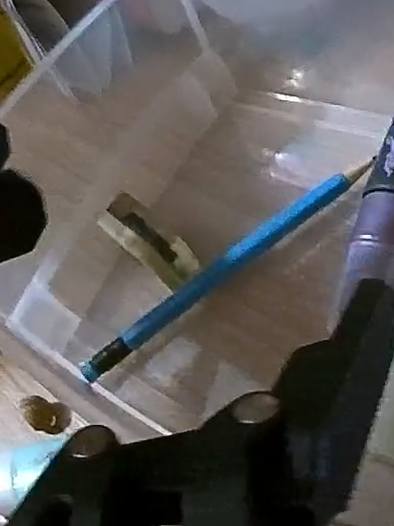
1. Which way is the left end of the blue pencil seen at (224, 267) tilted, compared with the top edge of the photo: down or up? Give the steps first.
Ends: left (82, 376); right (372, 160)
Result: Down
